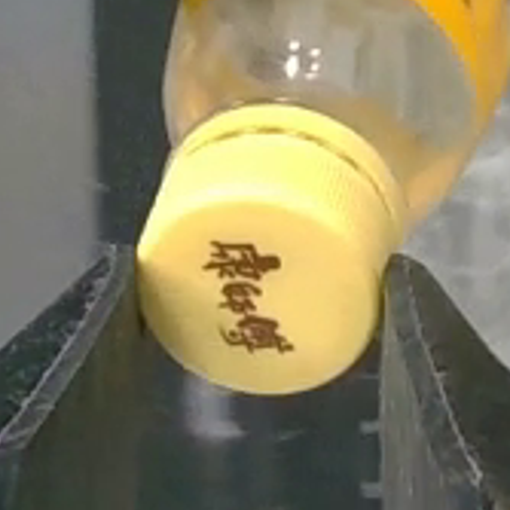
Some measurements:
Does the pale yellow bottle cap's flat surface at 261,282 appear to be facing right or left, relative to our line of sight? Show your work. Normal (right, down, forward): (-0.19, 0.50, -0.84)
Result: Left
